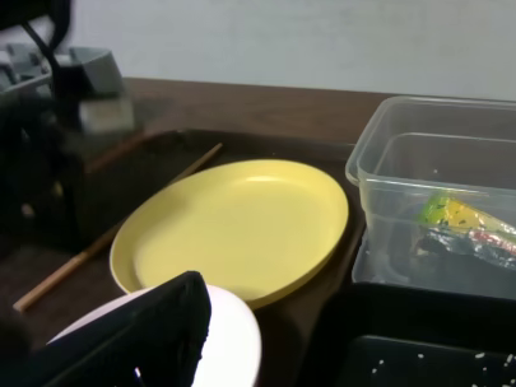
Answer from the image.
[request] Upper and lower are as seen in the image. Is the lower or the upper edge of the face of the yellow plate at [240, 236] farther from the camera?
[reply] upper
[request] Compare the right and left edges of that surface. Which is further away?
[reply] left
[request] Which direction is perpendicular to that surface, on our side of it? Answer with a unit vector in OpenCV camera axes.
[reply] [-0.21, -0.80, -0.57]
